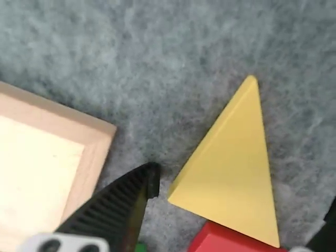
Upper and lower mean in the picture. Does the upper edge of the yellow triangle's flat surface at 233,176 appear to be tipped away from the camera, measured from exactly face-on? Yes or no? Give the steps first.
Normal (right, down, forward): x=-0.02, y=0.45, z=-0.89
Result: No.
